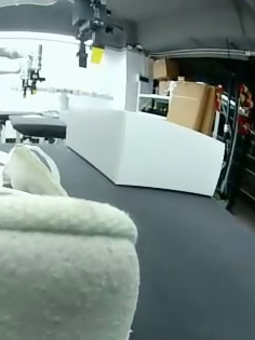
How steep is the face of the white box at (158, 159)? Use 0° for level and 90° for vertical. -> 89 degrees
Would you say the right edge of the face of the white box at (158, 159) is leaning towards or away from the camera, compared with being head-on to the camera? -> Away from the camera
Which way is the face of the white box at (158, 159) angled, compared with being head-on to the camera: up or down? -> Down
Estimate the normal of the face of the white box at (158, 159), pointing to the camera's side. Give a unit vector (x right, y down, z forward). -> (0.46, 0.33, -0.82)
